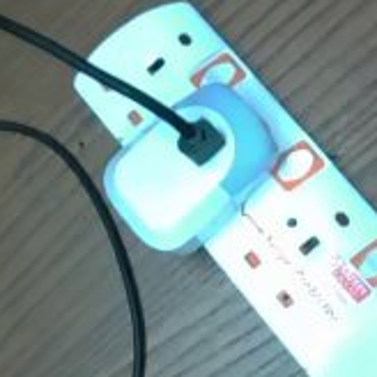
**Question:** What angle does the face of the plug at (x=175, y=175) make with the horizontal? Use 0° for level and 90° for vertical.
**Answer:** 8 degrees

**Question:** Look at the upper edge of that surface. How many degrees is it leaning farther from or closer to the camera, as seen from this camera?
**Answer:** farther by 4 degrees

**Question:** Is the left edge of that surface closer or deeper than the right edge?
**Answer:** deeper

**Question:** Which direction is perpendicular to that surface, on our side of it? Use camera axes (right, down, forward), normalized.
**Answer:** [-0.31, -0.05, -0.95]

